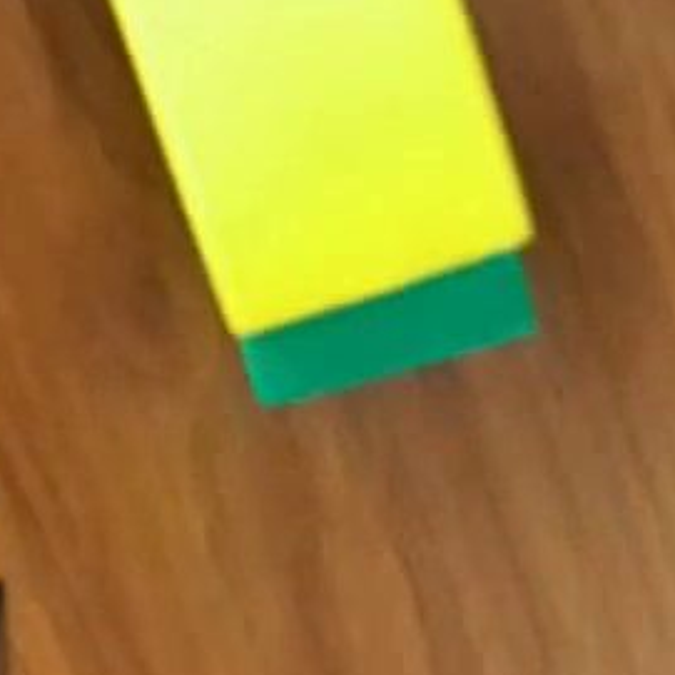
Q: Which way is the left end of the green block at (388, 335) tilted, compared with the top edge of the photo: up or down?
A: Down.
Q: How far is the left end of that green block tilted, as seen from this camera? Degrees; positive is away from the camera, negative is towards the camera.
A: -3
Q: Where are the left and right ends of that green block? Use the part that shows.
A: (249, 379) and (530, 291)
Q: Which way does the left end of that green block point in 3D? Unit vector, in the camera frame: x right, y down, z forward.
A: [-0.95, 0.30, -0.02]
